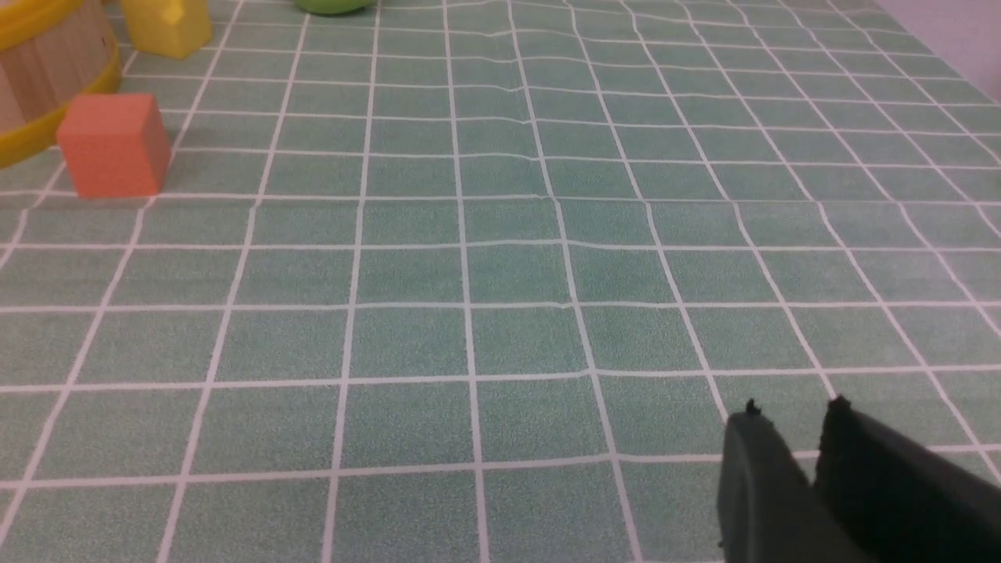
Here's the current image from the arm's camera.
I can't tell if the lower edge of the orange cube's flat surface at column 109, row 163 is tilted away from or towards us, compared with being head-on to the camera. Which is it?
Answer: away
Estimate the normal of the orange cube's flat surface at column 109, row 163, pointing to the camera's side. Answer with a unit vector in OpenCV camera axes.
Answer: [0.17, 0.68, -0.72]
